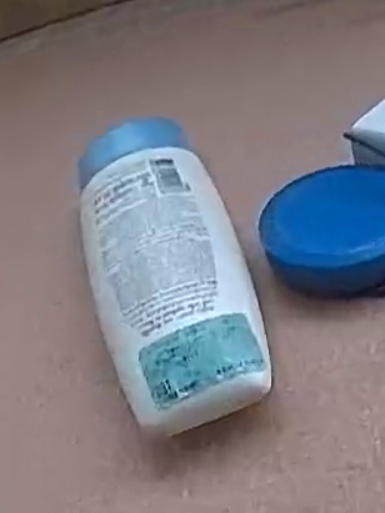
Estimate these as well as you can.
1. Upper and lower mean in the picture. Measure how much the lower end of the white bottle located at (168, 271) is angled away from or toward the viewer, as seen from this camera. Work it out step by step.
Ends: lower (206, 424); upper (132, 119)
Axis, upper to lower (right, down, forward): x=0.18, y=0.65, z=-0.73
Result: 49 deg toward
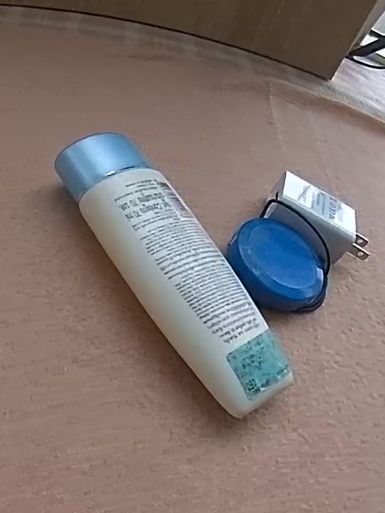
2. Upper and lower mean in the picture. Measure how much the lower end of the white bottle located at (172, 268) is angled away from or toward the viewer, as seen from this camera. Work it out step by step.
Ends: lower (265, 402); upper (78, 138)
Axis, upper to lower (right, down, forward): x=0.55, y=0.78, z=-0.30
Result: 20 deg toward
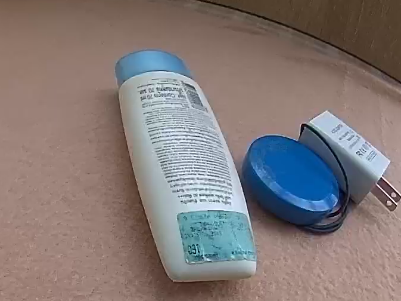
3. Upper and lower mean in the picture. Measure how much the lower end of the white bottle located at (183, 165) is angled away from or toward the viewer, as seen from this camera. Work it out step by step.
Ends: lower (212, 285); upper (146, 48)
Axis, upper to lower (right, down, forward): x=0.21, y=0.74, z=-0.64
Result: 43 deg toward
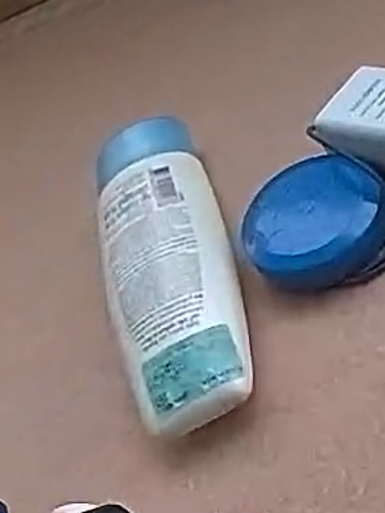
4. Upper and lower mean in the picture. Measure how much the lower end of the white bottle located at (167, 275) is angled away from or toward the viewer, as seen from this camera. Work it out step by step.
Ends: lower (201, 429); upper (137, 120)
Axis, upper to lower (right, down, forward): x=0.17, y=0.71, z=-0.68
Result: 44 deg toward
